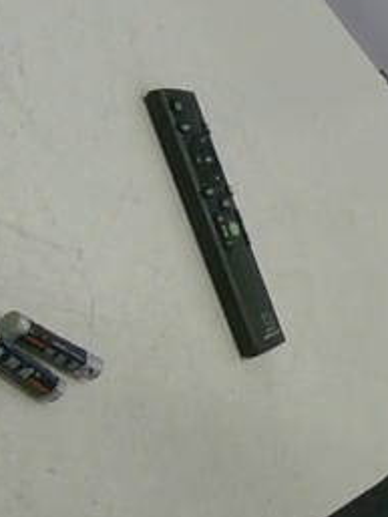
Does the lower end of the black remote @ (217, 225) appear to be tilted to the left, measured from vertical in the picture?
no
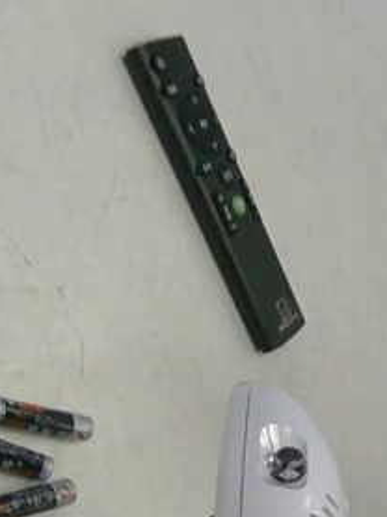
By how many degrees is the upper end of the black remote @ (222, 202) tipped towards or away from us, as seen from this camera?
4 deg towards us
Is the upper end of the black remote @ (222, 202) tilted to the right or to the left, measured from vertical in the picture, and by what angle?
23 deg to the left
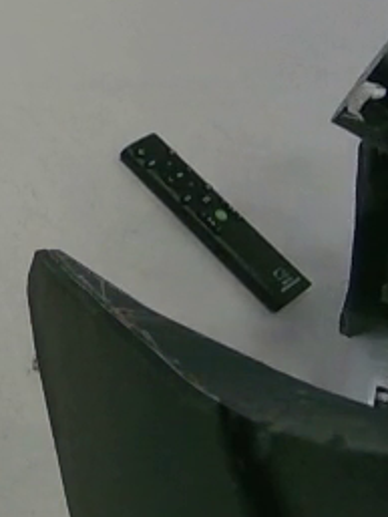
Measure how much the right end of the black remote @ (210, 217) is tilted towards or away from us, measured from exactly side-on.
7 deg towards us
